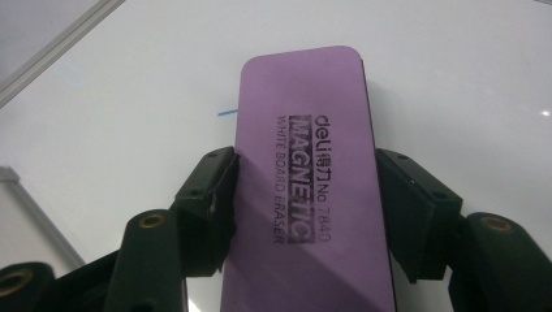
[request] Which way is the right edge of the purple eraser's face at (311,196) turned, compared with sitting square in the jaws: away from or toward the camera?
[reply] toward
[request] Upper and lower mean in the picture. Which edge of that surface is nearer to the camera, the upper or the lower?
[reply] lower
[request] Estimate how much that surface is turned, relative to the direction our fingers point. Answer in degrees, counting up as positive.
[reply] 39
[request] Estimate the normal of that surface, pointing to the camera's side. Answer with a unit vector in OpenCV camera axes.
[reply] (-0.15, -0.36, -0.92)
